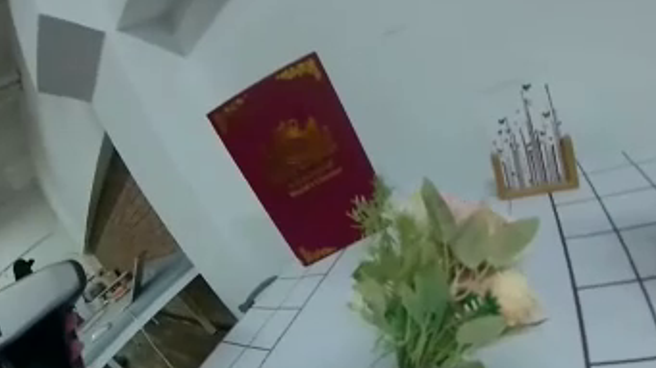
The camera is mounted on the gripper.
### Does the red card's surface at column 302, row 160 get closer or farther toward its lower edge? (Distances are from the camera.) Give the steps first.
Normal (right, down, forward): x=-0.01, y=0.23, z=-0.97
Result: Farther

